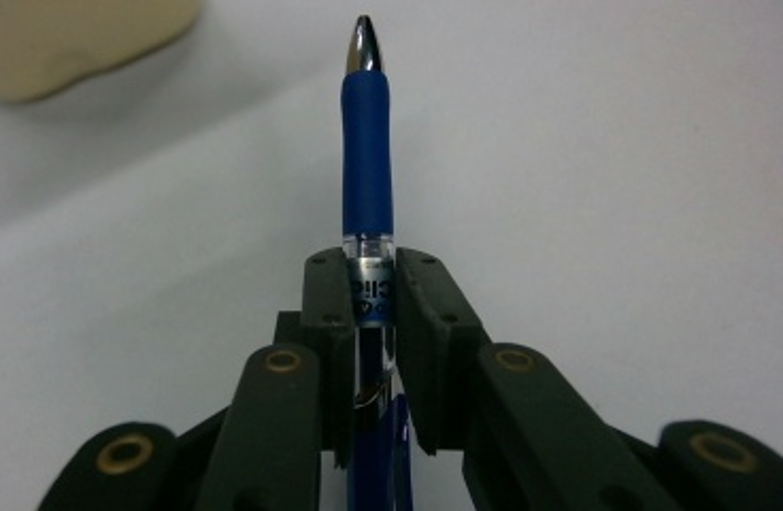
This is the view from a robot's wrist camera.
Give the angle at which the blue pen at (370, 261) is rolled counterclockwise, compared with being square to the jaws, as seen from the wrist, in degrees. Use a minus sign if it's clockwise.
2
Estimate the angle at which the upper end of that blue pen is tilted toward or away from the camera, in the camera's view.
Away by 8°
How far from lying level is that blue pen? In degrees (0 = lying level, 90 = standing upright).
9°
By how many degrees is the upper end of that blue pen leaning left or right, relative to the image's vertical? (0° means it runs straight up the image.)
Left by 2°
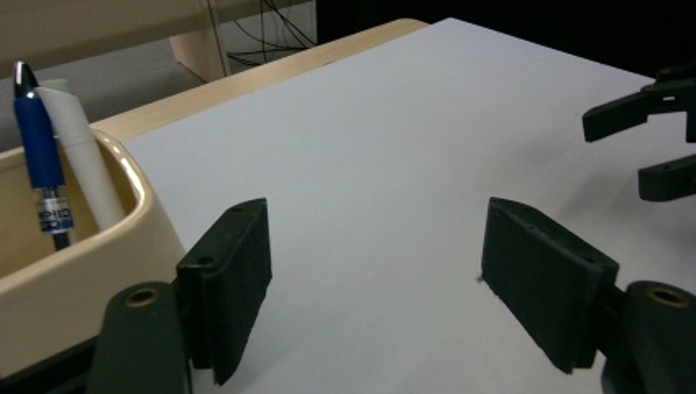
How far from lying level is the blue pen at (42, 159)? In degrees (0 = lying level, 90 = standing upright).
48°
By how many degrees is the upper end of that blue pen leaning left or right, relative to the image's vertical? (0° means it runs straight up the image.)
Left by 13°
